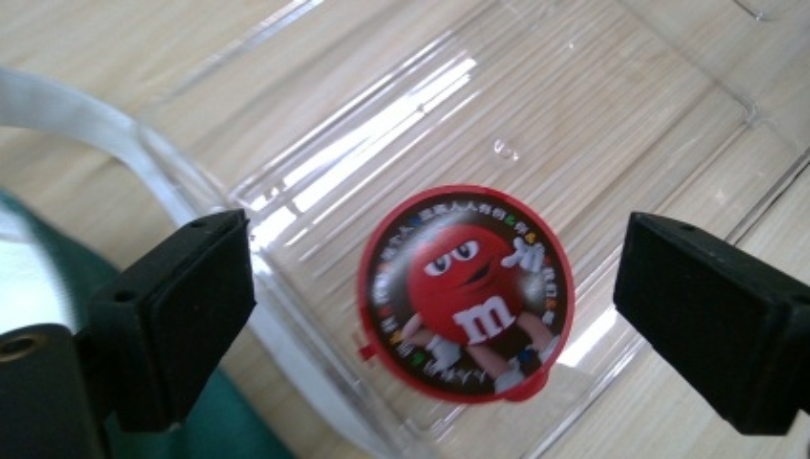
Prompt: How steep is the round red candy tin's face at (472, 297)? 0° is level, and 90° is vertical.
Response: 3°

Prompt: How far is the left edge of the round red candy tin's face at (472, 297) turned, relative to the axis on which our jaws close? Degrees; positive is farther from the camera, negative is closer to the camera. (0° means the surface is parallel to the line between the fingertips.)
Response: 0

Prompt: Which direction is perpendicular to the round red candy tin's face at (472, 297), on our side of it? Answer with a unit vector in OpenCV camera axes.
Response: x=-0.01, y=-0.22, z=-0.97

